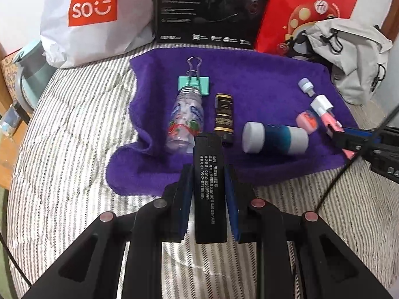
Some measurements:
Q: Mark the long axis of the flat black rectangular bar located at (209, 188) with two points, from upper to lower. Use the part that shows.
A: (209, 132) and (210, 243)
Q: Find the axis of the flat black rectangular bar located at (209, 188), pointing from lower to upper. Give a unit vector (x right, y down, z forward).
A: x=0.01, y=-0.93, z=0.38
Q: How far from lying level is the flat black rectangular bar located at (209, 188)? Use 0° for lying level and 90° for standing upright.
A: 4°
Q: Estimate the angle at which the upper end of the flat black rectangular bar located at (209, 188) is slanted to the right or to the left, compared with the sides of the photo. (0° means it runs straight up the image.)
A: 1° to the left
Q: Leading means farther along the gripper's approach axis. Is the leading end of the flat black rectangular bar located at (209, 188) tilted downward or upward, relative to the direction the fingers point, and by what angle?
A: 44° upward
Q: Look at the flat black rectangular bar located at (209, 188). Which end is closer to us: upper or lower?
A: the lower end
